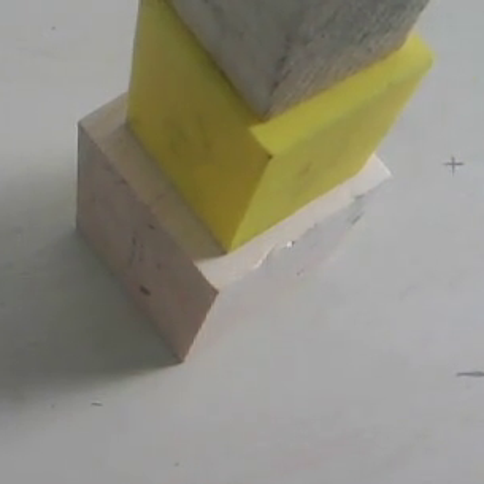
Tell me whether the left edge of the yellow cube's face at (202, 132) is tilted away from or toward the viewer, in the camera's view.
Away from the viewer
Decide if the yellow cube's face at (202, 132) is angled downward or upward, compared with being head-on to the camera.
Downward
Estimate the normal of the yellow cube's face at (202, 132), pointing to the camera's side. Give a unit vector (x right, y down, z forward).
x=-0.76, y=0.48, z=-0.43
